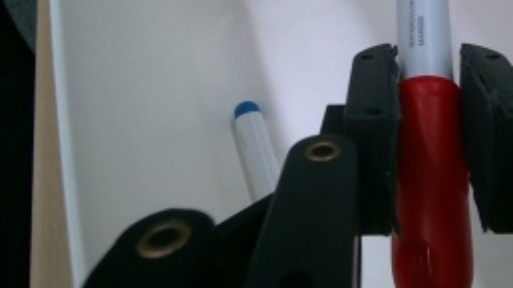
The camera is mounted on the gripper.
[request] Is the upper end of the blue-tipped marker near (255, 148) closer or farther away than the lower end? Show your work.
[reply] Ends: upper (242, 102); lower (269, 196)
Axis, lower to upper (right, down, forward): [-0.26, -0.85, 0.45]
Result: Farther away
